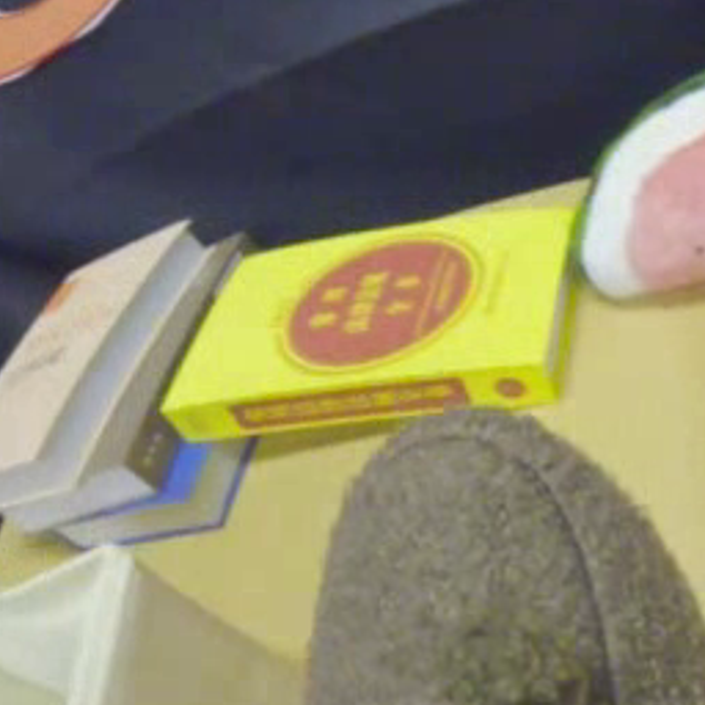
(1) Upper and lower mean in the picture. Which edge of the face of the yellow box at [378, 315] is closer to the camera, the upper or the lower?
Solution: Lower
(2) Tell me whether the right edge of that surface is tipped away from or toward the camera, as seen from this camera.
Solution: Toward
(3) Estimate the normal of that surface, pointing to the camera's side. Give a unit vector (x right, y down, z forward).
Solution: [-0.36, -0.69, -0.62]
